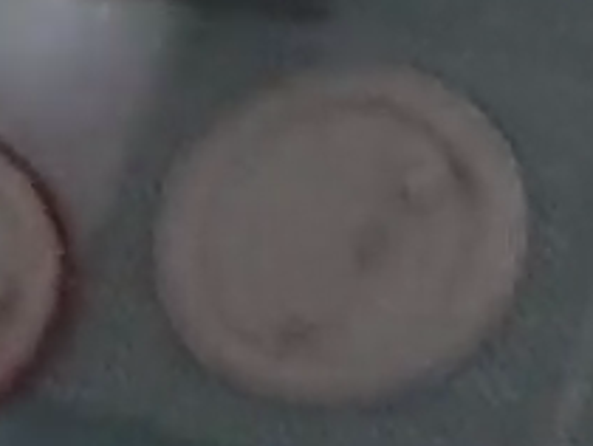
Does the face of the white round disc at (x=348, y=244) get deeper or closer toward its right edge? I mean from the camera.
closer

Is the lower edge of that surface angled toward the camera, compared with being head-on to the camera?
yes

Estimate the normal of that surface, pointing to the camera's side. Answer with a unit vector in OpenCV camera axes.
[-0.19, -0.17, -0.97]

